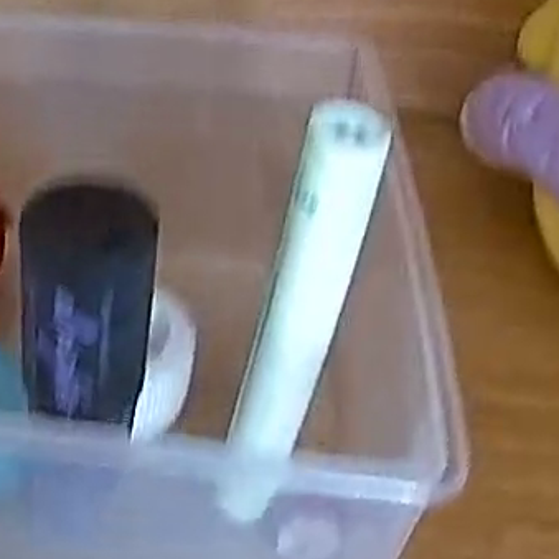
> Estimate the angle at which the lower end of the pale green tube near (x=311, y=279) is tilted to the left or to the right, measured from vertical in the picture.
Left by 16 deg.
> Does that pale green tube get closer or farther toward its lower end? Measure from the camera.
Farther.
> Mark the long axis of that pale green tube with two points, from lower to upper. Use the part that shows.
(x=257, y=454) and (x=356, y=102)
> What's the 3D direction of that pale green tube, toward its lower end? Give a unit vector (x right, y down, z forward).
x=-0.20, y=0.75, z=0.63
